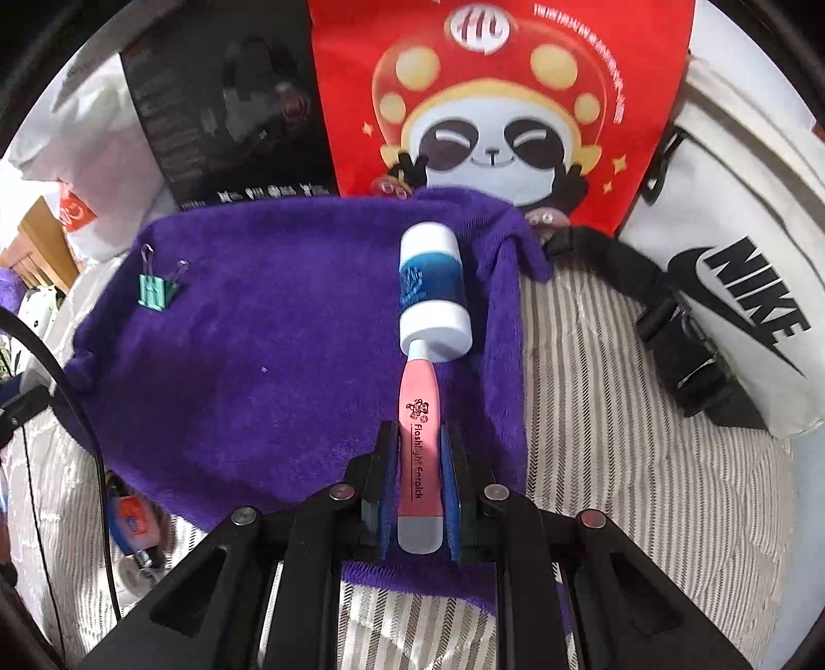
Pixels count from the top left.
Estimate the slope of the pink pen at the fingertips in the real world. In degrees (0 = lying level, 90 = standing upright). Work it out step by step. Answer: Ends: upper (x=419, y=339); lower (x=420, y=553)
Axis, lower to upper (right, down, forward): [0.01, -0.84, 0.54]
Up: [-0.01, -0.53, -0.85]
Result: 0°.
